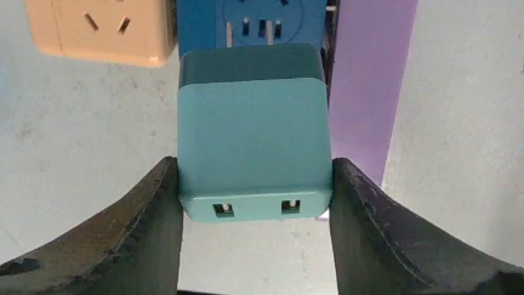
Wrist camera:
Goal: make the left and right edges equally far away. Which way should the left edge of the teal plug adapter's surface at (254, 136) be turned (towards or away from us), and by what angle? 0°
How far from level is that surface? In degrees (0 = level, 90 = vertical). 54°
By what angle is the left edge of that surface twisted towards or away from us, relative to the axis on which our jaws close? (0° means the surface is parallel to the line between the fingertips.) Towards us by 1°
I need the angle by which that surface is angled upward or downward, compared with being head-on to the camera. Upward by 15°
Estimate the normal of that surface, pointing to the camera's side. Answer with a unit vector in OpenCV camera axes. [0.01, -0.24, -0.97]
